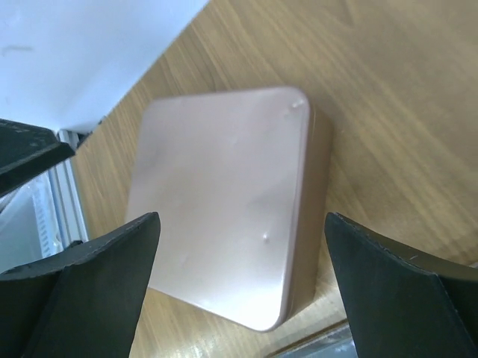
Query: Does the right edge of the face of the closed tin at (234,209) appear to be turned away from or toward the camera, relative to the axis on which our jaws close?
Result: Toward the camera
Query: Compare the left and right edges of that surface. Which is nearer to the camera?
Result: The right edge
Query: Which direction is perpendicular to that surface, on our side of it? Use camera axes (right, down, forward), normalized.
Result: [-0.52, -0.15, -0.84]
